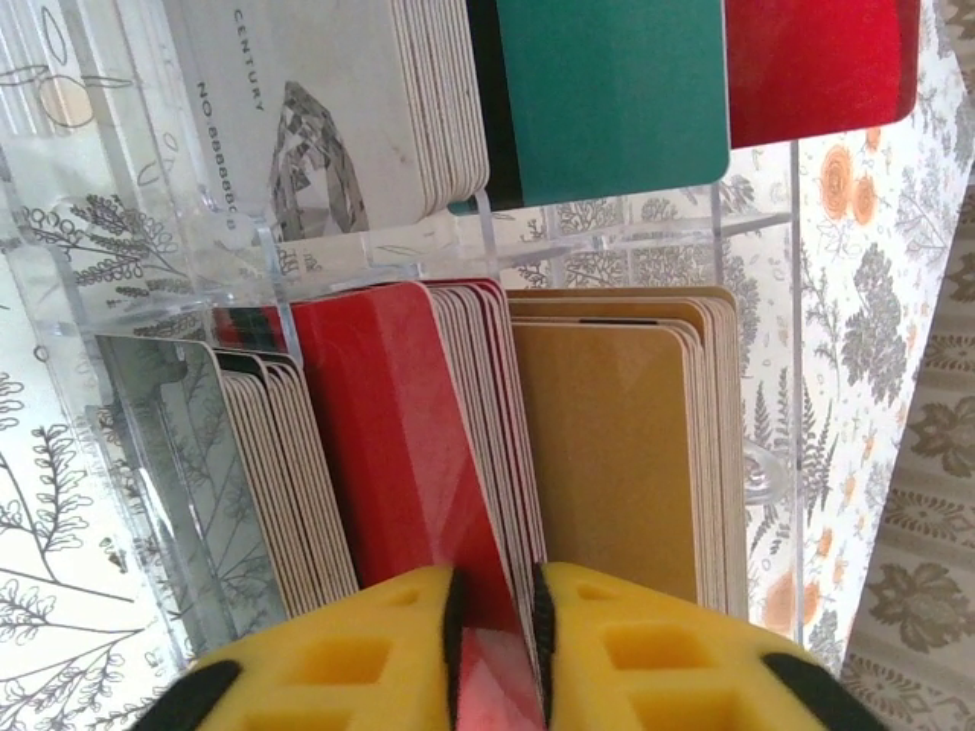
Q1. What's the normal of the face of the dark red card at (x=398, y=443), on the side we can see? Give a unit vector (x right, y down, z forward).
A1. [-0.50, 0.27, -0.82]

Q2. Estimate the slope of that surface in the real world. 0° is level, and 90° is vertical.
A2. 69 degrees.

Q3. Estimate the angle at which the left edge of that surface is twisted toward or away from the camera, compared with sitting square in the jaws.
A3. 30 degrees away.

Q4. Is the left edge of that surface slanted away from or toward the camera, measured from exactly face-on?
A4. Away.

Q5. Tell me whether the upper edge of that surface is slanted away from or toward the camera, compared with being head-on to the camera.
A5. Toward.

